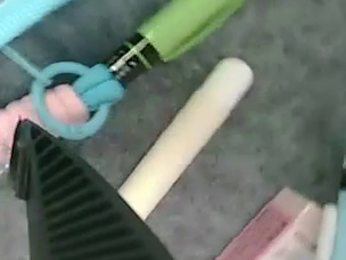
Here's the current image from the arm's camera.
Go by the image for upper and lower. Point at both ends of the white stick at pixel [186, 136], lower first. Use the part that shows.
[129, 206] and [245, 63]
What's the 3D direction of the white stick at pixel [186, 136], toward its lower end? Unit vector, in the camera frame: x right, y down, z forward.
x=-0.61, y=0.79, z=-0.05
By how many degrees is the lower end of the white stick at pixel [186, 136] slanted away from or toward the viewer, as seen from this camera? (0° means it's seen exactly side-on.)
Toward by 3 degrees
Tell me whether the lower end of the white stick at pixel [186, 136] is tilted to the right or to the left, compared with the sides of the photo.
Left
